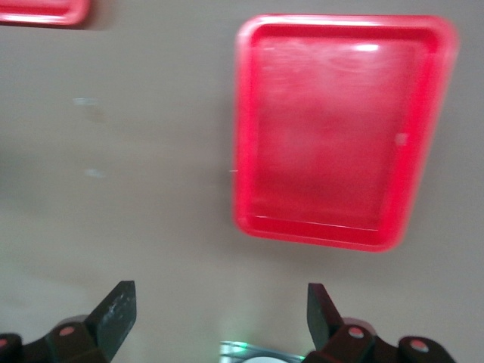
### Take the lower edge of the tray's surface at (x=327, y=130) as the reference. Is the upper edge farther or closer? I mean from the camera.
closer

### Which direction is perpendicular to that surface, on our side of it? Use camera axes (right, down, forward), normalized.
(-0.19, 0.37, -0.91)

